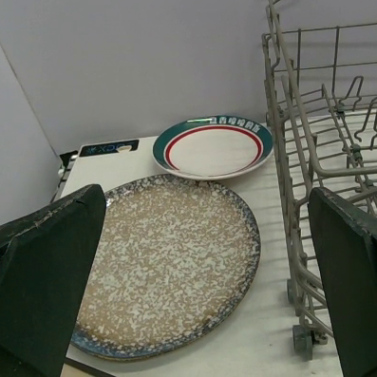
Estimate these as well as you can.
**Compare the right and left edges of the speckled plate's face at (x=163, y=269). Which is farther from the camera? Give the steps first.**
Normal (right, down, forward): x=-0.18, y=-0.72, z=-0.67
Result: Left.

